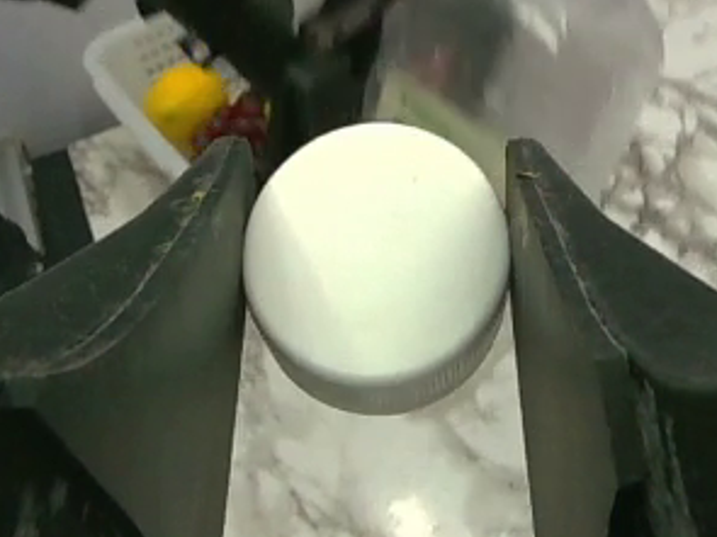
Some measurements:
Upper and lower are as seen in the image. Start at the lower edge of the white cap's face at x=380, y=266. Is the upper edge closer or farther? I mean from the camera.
Farther
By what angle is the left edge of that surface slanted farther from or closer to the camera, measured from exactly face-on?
Farther from the camera by 2 deg
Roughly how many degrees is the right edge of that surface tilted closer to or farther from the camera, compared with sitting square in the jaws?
Farther from the camera by 1 deg
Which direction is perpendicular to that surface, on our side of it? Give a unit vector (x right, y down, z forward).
[-0.05, -0.31, -0.95]
